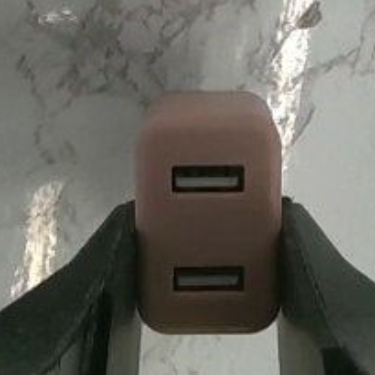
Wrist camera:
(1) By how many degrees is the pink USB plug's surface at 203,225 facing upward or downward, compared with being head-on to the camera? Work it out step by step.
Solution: Normal (right, down, forward): x=-0.06, y=0.08, z=-0.99
Result: Down by 8°.
